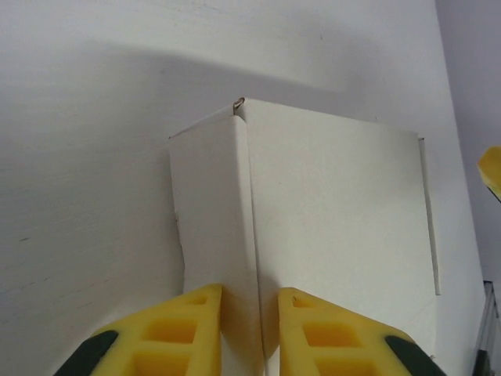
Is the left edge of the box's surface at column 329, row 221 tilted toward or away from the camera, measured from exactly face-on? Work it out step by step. Normal (right, down, forward): (0.66, -0.07, -0.75)
Result: Toward.
